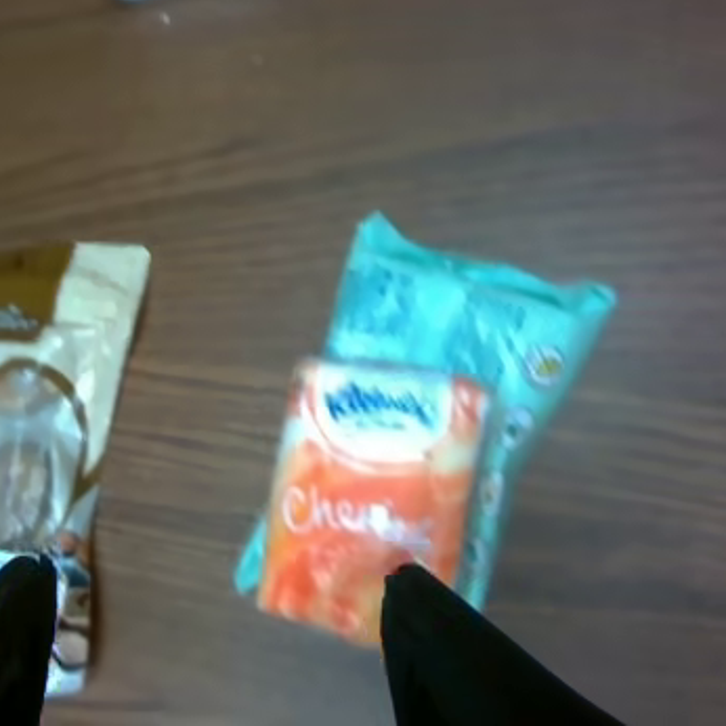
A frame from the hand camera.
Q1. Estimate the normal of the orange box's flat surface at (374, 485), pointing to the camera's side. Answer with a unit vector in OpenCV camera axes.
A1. (-0.19, 0.03, -0.98)

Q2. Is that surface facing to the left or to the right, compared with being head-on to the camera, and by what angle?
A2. 10 degrees to the left

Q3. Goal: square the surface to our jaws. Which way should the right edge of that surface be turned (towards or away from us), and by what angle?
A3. turn it 22 degrees away from us

